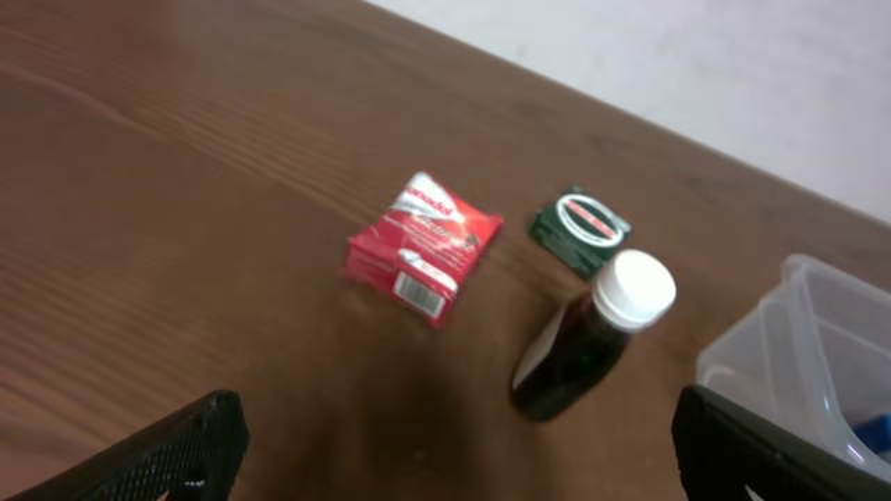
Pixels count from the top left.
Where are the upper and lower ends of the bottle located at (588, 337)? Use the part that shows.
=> (658, 261) and (519, 411)
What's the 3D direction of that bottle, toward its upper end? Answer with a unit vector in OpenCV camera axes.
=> (0.34, -0.70, -0.63)
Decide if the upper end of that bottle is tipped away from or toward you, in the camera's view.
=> toward
